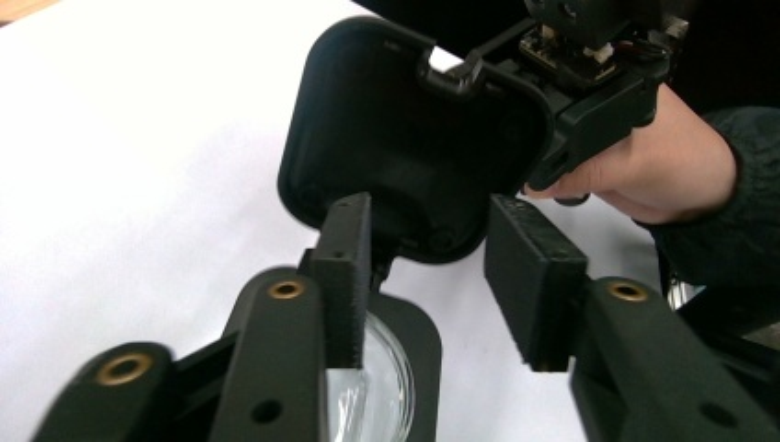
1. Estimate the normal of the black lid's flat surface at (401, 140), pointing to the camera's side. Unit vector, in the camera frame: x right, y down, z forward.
[-0.09, 0.61, -0.79]
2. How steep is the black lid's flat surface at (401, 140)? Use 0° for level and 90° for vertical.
75°
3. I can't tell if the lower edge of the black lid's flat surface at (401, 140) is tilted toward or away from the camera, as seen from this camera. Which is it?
Away
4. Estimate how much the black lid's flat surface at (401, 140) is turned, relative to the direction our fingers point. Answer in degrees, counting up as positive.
-20
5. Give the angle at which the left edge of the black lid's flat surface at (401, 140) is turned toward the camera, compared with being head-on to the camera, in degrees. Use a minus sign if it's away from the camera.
-4
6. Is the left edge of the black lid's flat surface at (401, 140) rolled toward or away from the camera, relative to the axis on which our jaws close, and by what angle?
Away by 5°
